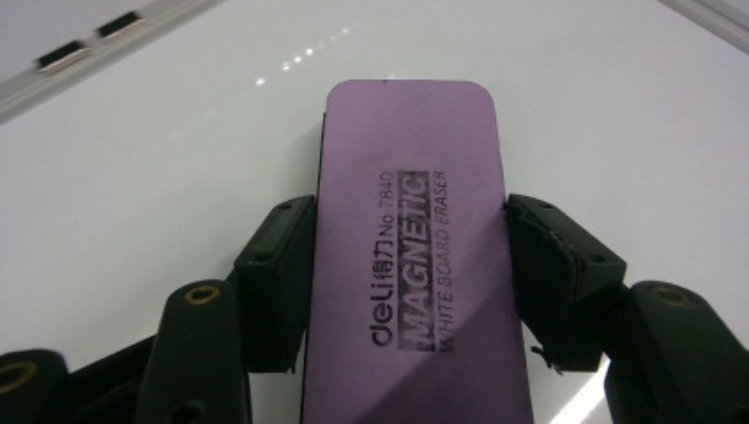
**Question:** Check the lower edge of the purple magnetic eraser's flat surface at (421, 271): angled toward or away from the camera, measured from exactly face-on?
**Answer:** Toward the camera.

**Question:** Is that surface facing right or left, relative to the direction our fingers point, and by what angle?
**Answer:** 0 deg.

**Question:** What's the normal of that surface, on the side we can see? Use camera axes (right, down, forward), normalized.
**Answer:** (0.00, -0.40, -0.92)

